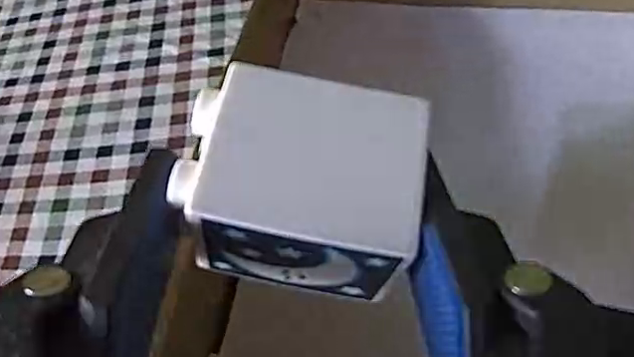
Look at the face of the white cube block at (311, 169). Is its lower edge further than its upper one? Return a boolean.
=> false
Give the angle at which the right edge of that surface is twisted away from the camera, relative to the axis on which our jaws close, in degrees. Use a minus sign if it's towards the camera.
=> 2
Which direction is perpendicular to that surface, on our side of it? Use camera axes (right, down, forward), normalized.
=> (0.09, -0.42, -0.90)
